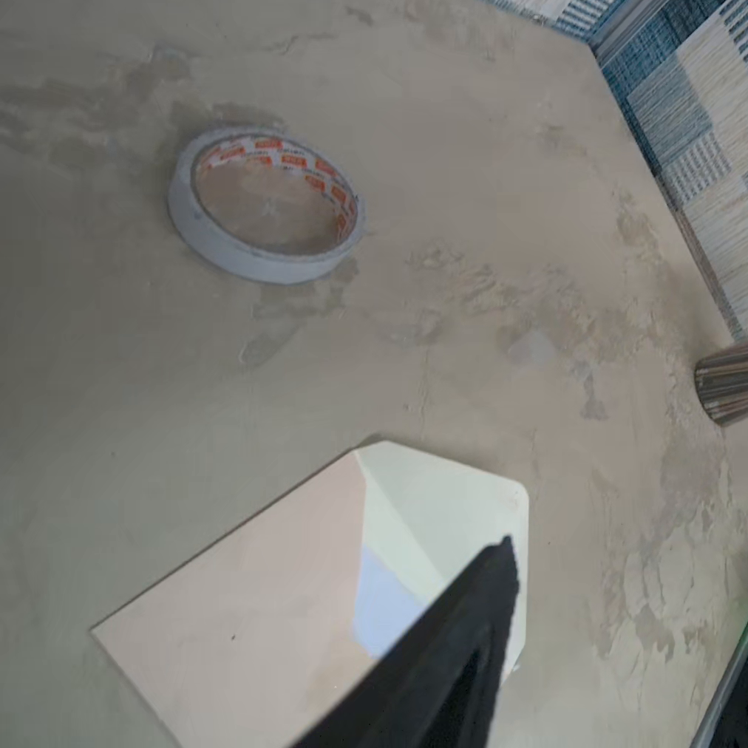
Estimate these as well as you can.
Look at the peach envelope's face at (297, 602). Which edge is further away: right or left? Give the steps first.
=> Normal (right, down, forward): [0.35, -0.35, -0.87]
Result: the right edge
